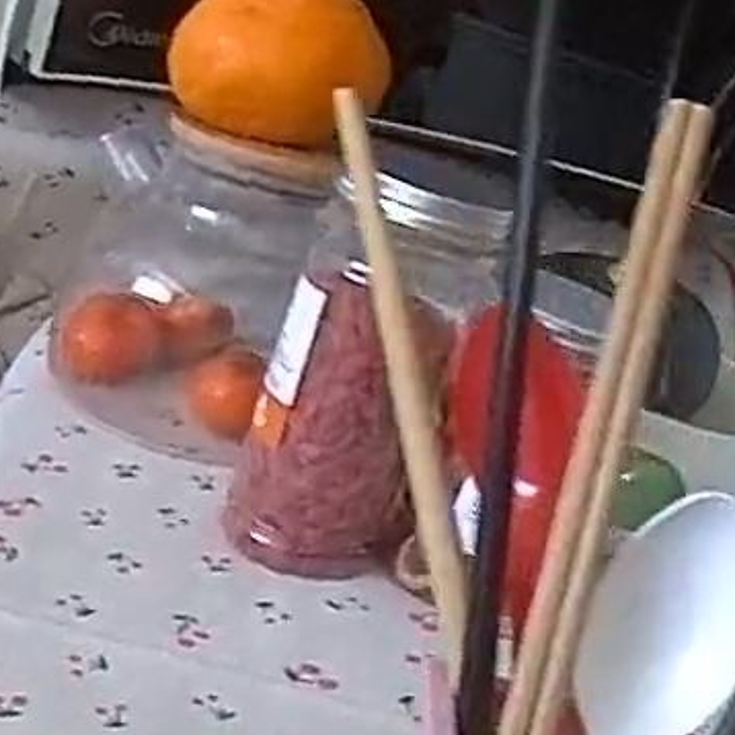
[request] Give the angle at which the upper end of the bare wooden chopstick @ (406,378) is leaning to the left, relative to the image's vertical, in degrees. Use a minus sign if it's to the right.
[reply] 12
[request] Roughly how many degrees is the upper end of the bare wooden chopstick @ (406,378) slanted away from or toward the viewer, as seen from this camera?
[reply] Away by 4 deg
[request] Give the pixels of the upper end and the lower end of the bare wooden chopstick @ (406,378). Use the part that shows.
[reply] (345,89) and (465,673)
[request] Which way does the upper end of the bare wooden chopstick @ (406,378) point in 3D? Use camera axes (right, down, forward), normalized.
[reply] [-0.20, -0.98, 0.09]
